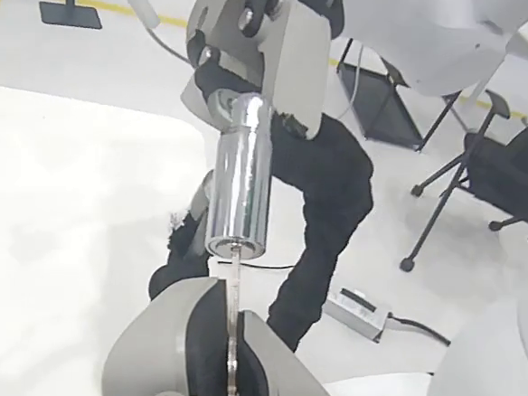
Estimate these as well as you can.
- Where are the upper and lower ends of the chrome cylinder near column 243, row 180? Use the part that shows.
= column 252, row 93 and column 234, row 260
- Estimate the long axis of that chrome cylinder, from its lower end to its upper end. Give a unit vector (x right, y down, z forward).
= [0.08, -0.89, 0.45]
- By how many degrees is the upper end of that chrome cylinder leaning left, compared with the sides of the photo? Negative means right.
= -6
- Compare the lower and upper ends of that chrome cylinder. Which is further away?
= The upper end.
